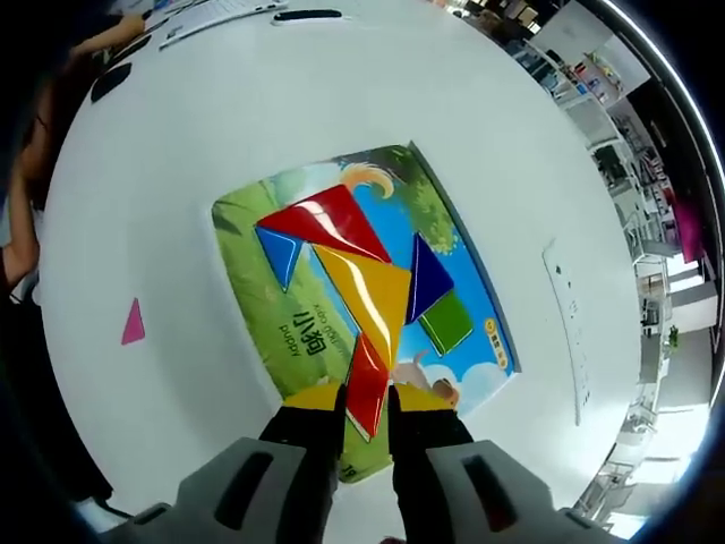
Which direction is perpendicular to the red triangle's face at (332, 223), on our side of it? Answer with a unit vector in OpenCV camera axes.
(0.22, -0.22, -0.95)
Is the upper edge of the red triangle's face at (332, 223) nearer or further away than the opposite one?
Further away.
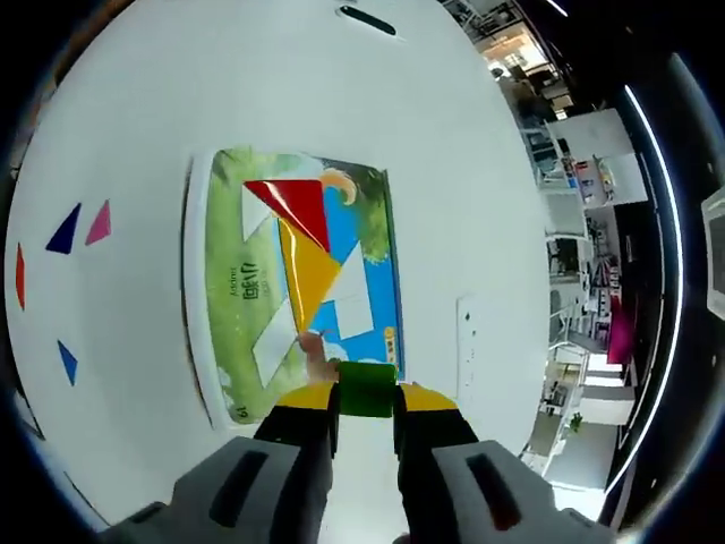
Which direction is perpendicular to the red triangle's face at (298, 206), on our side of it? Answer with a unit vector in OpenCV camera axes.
(0.54, -0.10, -0.84)
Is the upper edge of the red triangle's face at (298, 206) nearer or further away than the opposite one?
Further away.
